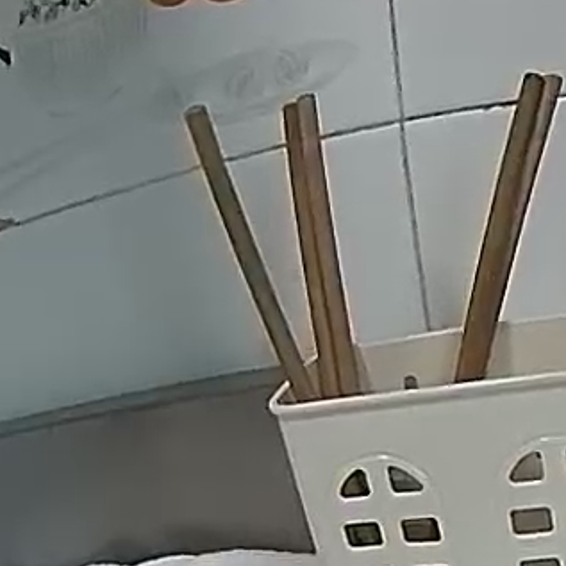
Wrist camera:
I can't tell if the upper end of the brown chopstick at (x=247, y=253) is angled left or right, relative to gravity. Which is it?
Left
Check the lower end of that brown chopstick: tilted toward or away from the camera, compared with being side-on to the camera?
Away from the camera
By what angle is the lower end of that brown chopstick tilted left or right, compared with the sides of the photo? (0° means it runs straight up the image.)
22° right
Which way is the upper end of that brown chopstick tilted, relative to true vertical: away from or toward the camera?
Toward the camera
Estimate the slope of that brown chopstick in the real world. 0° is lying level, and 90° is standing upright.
62°
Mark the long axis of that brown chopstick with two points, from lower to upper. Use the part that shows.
(x=307, y=400) and (x=192, y=106)
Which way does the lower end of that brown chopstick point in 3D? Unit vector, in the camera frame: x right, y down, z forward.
x=0.32, y=0.75, z=0.58
